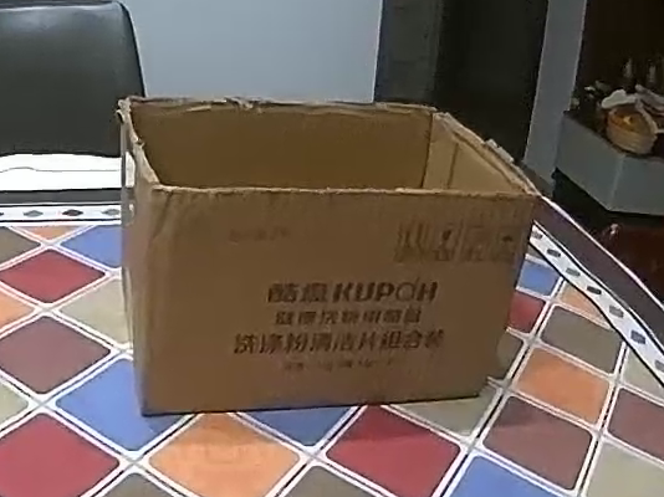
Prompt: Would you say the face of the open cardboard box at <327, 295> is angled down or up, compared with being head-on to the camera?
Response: Down.

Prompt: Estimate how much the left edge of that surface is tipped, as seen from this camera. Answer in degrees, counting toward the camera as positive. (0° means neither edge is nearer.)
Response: 20

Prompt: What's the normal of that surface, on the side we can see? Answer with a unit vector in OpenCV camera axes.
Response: x=0.29, y=0.50, z=-0.82

